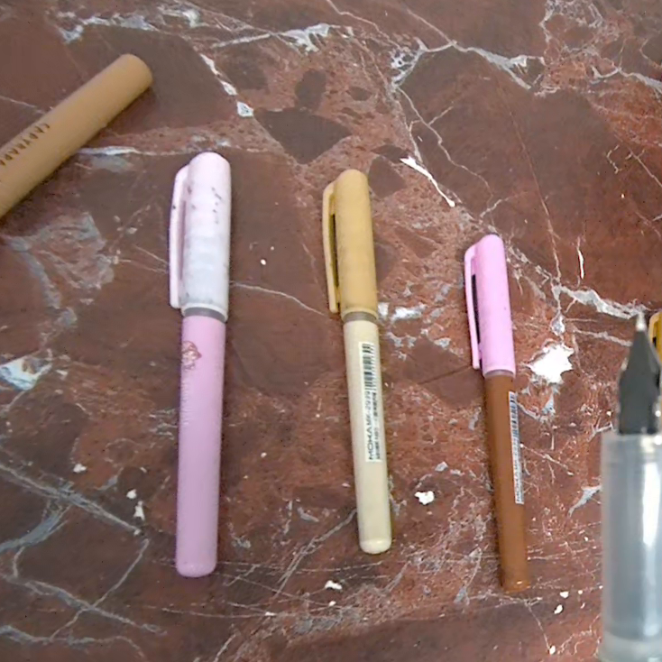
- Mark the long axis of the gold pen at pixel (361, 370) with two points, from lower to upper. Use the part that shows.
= (379, 553) and (342, 168)
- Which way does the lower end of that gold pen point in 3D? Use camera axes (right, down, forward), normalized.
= [0.04, 0.90, -0.44]
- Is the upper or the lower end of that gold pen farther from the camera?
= Upper.
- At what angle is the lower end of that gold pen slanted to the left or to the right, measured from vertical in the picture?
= 6° right.
